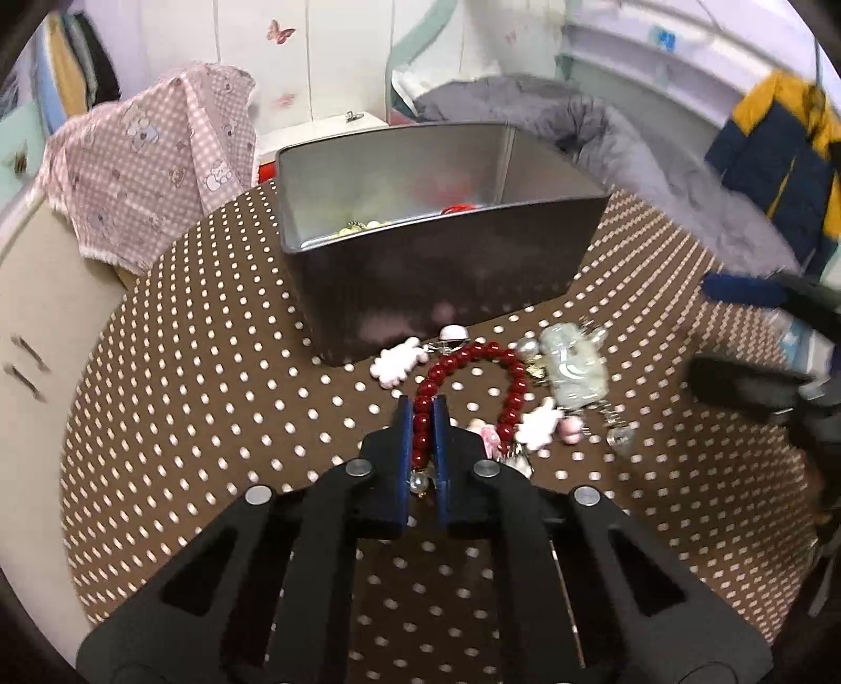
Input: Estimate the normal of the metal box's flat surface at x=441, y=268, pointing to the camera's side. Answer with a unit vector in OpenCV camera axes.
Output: [0.37, 0.78, -0.51]
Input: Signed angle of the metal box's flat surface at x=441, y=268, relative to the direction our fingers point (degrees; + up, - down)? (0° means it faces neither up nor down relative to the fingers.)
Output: -38
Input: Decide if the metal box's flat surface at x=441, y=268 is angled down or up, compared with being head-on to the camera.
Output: down
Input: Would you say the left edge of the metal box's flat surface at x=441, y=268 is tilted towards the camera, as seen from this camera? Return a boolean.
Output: true
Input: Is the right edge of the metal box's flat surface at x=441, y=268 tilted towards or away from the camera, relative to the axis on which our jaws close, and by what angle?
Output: 22 deg away
